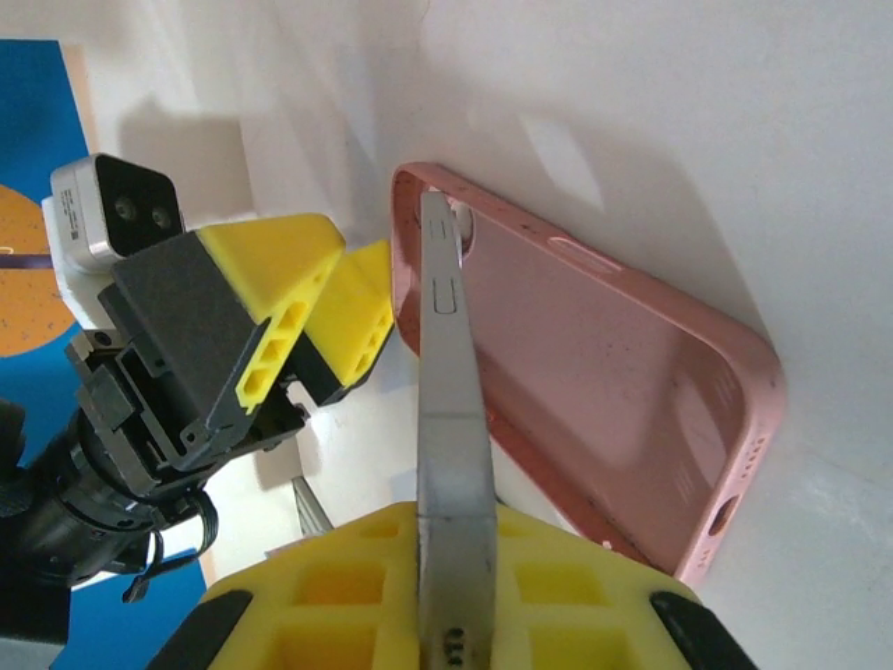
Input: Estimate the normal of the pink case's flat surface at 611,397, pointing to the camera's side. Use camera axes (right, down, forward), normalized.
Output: x=-0.87, y=0.21, z=-0.44
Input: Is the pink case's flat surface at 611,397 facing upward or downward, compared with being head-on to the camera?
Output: Down
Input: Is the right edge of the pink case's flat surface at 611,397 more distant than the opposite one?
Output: Nope
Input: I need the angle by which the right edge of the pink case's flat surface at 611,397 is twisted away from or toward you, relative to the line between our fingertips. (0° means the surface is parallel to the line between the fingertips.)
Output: 60° toward
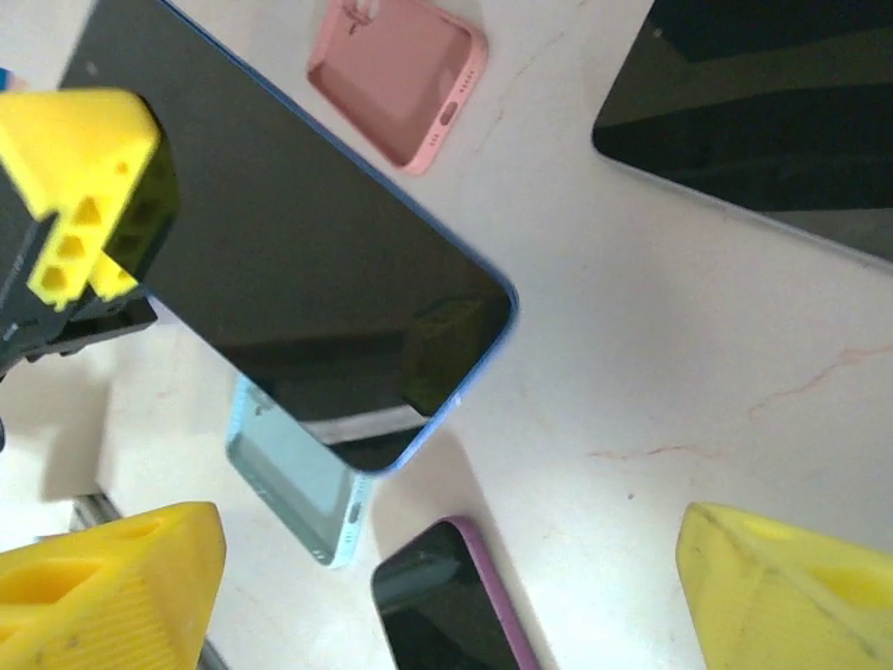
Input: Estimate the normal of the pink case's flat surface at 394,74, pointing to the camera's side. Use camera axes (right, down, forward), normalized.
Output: x=-0.71, y=-0.11, z=-0.70
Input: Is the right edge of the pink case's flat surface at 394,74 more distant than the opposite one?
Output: Nope
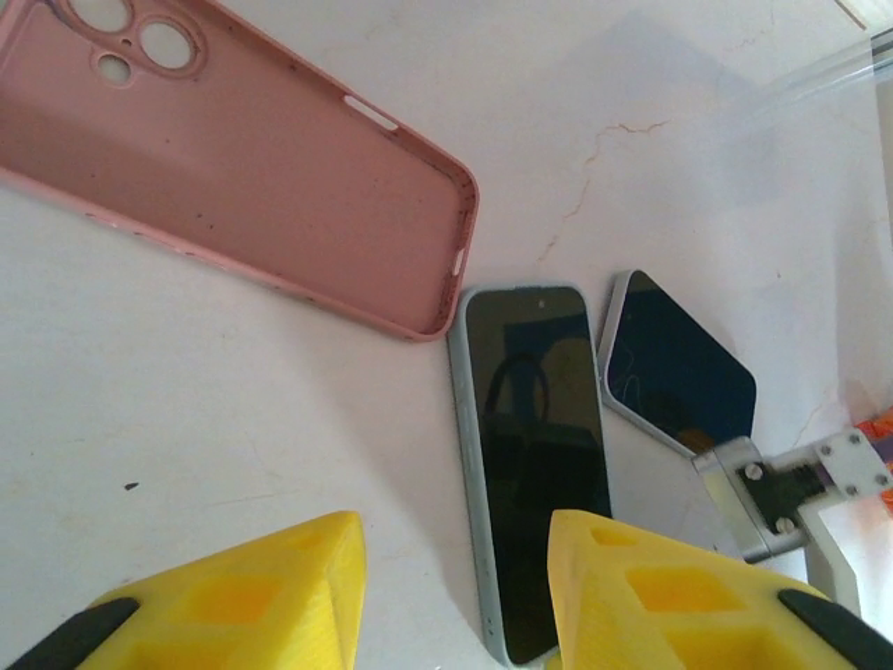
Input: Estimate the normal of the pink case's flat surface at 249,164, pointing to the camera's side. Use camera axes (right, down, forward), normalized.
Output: x=0.58, y=-0.10, z=-0.81
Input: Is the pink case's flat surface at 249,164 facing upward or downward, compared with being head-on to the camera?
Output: Up
